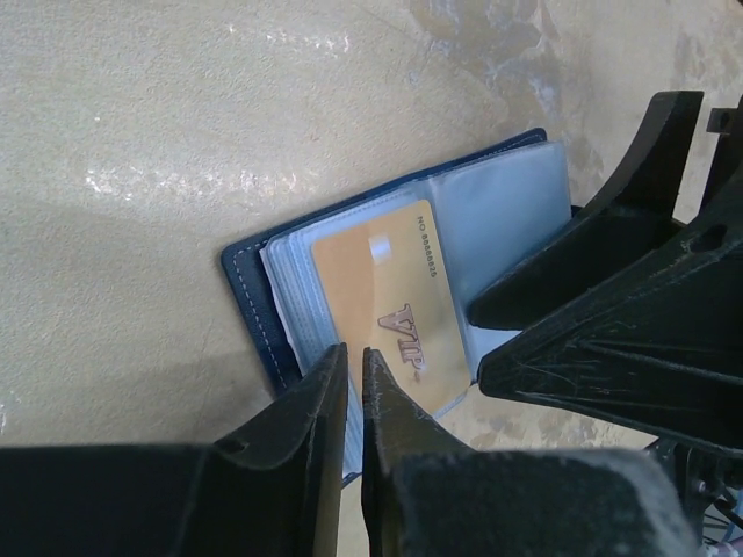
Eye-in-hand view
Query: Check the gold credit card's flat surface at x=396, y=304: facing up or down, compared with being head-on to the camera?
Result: down
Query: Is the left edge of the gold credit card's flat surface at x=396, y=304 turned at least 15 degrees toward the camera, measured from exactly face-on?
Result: yes
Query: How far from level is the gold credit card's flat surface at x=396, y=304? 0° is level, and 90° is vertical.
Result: 1 degree
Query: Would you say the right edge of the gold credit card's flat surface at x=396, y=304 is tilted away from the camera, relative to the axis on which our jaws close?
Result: yes
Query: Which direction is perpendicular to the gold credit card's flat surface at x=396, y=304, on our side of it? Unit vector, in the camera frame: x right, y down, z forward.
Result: (0.54, 0.08, -0.84)
